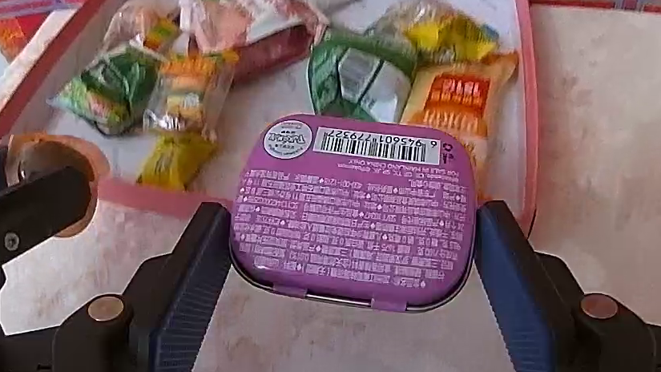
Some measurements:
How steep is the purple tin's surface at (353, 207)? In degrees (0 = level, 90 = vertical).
8 deg

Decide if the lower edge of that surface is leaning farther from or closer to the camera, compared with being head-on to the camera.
Closer

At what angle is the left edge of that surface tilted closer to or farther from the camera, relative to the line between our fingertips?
Farther by 3 deg

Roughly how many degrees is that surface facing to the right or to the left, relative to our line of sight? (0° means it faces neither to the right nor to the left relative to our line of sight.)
Left by 3 deg

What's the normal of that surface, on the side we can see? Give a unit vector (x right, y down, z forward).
x=-0.09, y=-0.44, z=-0.89

